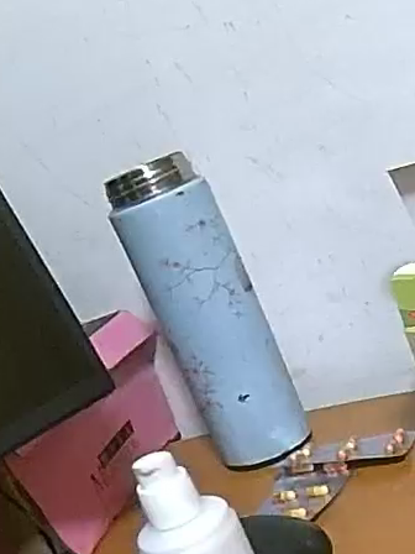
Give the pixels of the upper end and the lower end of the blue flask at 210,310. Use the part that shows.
144,163 and 273,460
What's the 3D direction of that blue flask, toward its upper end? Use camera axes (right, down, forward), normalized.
(-0.38, -0.91, -0.17)
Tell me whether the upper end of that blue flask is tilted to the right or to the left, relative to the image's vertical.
Left
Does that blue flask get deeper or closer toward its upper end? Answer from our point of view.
Closer
